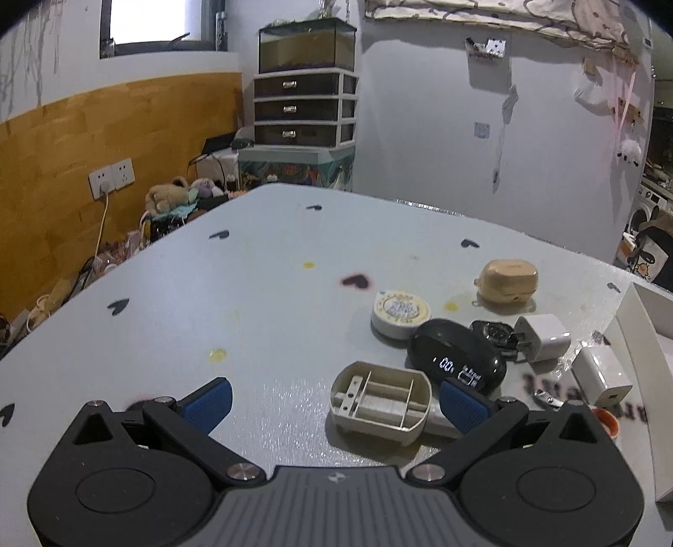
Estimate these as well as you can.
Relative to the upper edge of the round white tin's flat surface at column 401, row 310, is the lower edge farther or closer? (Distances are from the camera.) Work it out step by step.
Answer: Normal (right, down, forward): (-0.01, -0.87, -0.50)
Result: Closer.
